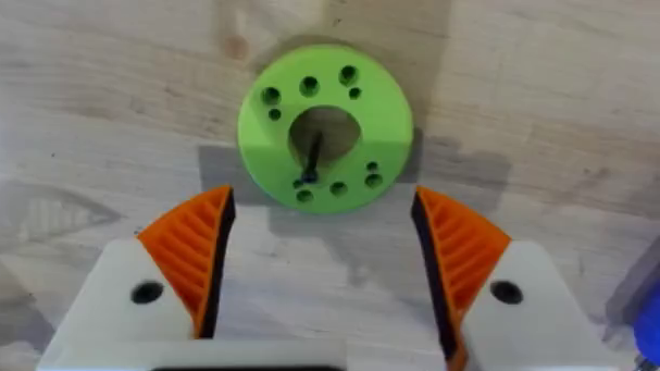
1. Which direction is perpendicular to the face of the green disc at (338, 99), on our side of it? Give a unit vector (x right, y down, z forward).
[0.00, 0.48, -0.88]
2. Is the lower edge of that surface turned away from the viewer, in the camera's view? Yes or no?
yes
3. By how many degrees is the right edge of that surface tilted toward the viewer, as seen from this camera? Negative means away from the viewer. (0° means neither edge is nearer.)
-2
